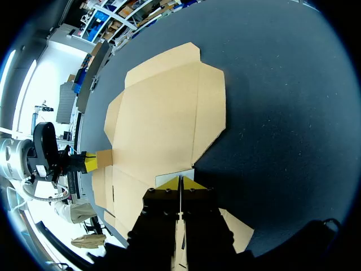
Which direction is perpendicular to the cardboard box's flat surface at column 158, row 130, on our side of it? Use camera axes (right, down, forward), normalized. x=-0.55, y=-0.14, z=-0.83
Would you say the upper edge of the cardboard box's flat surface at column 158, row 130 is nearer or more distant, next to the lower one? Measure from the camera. more distant
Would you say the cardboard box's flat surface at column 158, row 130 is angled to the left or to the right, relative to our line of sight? to the left
